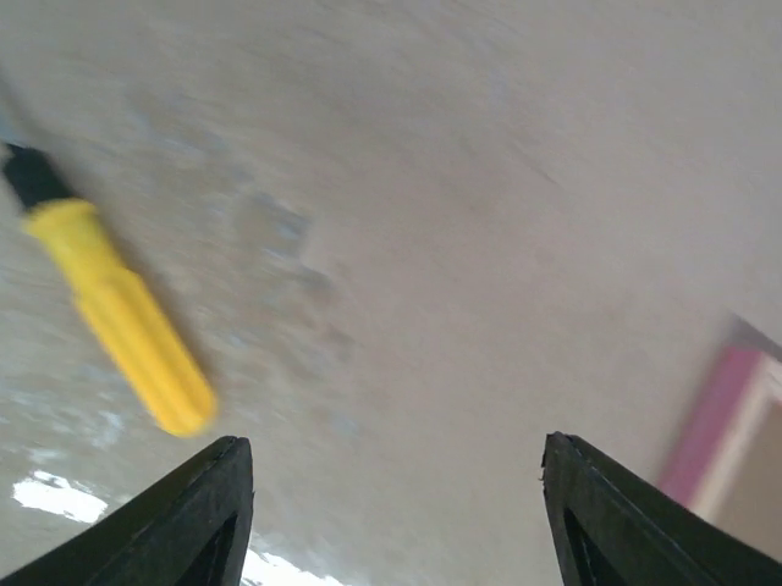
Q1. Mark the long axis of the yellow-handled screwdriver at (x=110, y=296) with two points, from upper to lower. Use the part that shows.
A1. (x=4, y=136) and (x=200, y=431)

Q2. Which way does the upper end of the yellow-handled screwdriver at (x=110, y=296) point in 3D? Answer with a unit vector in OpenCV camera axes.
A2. (-0.46, -0.87, -0.20)

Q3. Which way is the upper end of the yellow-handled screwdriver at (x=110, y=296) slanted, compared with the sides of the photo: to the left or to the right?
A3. to the left

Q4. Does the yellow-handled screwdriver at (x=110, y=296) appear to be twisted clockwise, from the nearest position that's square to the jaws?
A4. no

